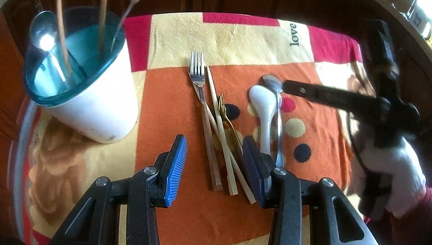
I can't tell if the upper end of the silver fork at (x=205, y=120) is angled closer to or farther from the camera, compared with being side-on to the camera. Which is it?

Farther

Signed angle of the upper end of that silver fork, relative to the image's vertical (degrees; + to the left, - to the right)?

10

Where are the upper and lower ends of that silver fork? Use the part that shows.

(x=194, y=50) and (x=218, y=190)

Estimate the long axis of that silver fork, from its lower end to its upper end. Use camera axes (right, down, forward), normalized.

[-0.18, -0.89, 0.42]

